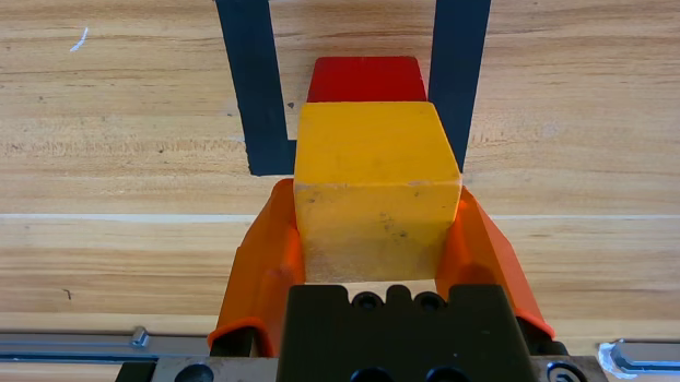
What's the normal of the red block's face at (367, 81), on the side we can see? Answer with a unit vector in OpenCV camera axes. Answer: [-0.03, -0.78, -0.62]
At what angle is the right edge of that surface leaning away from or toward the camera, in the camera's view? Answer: 0°.
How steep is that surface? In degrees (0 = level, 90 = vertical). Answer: 89°.
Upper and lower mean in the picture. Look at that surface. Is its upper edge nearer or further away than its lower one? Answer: Further away.
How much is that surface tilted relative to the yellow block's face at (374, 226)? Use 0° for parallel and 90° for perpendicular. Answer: 88°.
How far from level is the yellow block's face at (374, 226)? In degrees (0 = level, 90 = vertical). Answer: 5°.
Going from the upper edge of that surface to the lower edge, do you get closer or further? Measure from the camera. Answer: Further.
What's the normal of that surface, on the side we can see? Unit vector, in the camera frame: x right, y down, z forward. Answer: [0.04, 0.65, -0.76]
